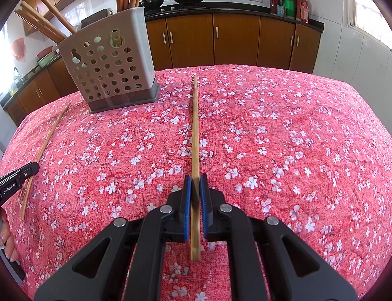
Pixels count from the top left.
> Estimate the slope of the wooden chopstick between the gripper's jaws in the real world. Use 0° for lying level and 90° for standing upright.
1 degree
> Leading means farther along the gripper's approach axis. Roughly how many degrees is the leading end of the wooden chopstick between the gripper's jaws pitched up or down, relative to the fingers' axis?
up by 36 degrees
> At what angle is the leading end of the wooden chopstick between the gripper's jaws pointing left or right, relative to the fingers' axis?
0 degrees
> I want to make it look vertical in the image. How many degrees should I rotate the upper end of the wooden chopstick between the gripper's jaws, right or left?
0 degrees
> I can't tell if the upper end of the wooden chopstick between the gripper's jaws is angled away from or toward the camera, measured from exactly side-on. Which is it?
away
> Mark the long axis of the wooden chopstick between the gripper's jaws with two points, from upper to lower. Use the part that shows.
[195, 75] and [195, 260]
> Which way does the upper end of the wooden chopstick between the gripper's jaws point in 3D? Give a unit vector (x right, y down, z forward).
[0.00, -0.81, 0.59]
